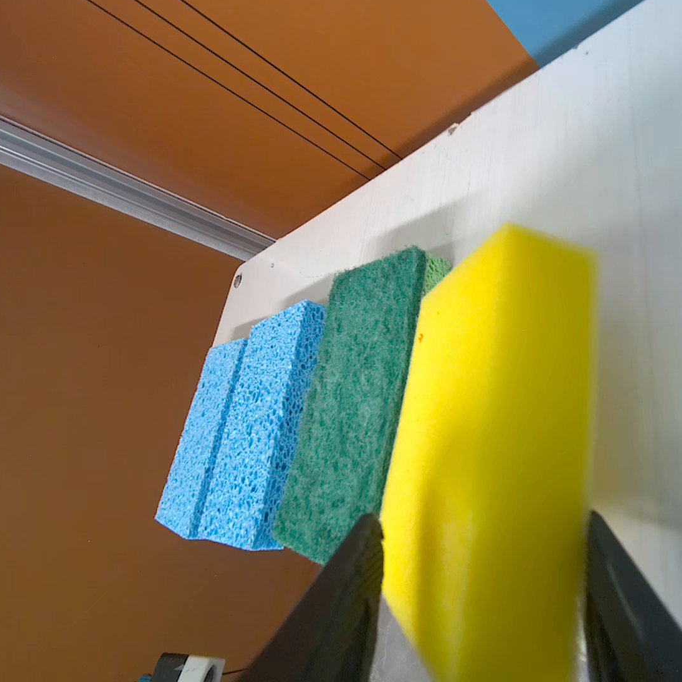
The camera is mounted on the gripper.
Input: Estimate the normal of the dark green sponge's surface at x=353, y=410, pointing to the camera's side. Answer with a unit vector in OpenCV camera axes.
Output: x=-0.84, y=-0.27, z=-0.47
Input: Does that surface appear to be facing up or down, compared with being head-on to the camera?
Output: Up.
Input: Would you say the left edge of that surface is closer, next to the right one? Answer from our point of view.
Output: No.
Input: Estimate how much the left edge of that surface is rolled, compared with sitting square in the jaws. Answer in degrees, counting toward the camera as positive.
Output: -42
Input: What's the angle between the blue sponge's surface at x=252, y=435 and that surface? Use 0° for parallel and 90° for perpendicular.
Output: 1 deg.
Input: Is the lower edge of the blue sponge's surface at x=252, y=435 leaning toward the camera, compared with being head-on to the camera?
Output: Yes.
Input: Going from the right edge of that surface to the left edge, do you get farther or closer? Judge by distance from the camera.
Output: Farther.
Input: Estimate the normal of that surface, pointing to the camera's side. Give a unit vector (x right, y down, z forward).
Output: x=-0.84, y=-0.28, z=-0.46
